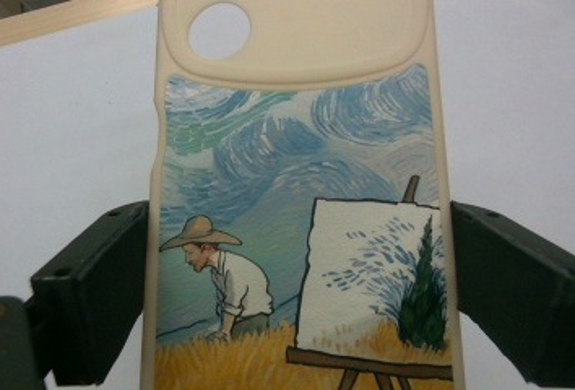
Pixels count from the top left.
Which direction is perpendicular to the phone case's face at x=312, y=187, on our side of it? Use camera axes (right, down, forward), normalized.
(0.05, -0.15, -0.99)
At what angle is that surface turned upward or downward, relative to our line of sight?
up by 10 deg
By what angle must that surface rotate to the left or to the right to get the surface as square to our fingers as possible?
0 deg
